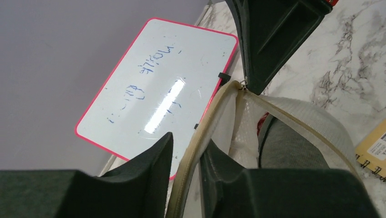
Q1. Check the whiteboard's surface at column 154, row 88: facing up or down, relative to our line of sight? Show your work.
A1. Normal (right, down, forward): (-0.15, -0.41, -0.90)
Result: up

